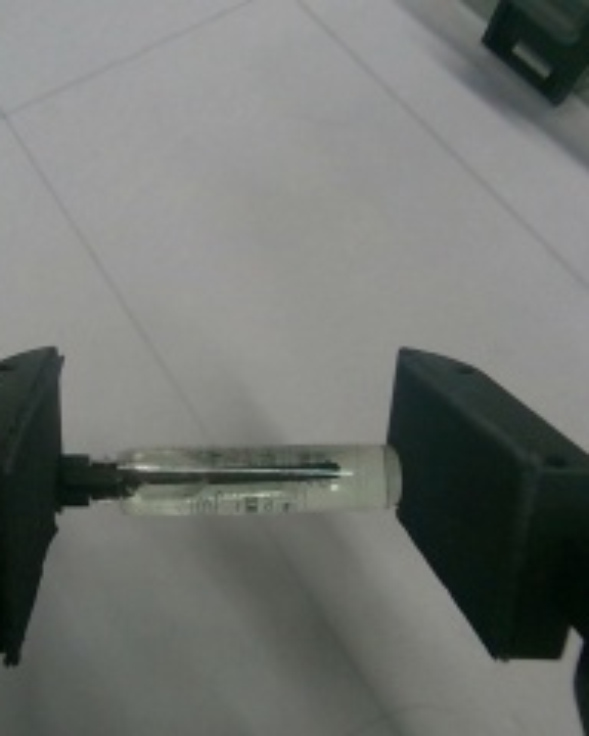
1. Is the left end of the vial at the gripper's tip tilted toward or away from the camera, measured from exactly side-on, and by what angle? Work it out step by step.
Ends: left (117, 486); right (400, 475)
Axis, right to left (right, down, forward): x=-0.98, y=0.04, z=-0.18
Result: Toward by 7°.
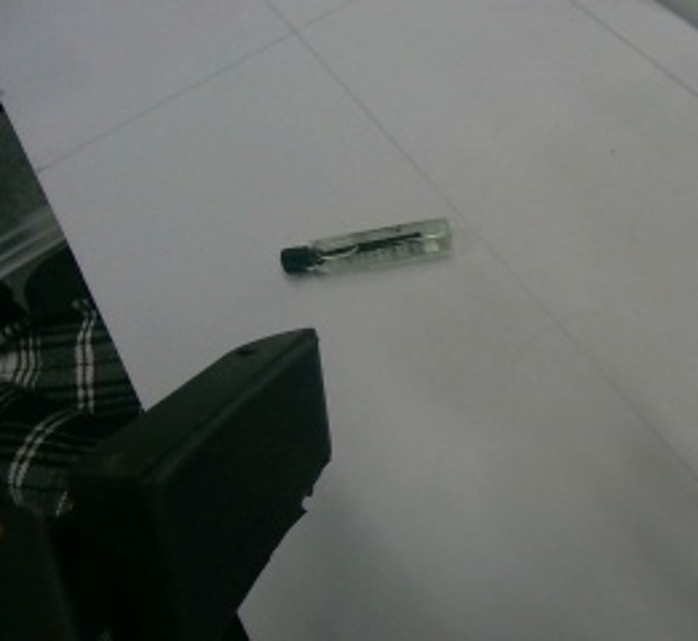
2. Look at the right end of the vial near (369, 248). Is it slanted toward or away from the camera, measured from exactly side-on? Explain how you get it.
Ends: right (451, 234); left (281, 264)
Axis, left to right (right, down, forward): x=0.94, y=-0.18, z=-0.29
Result: Toward.
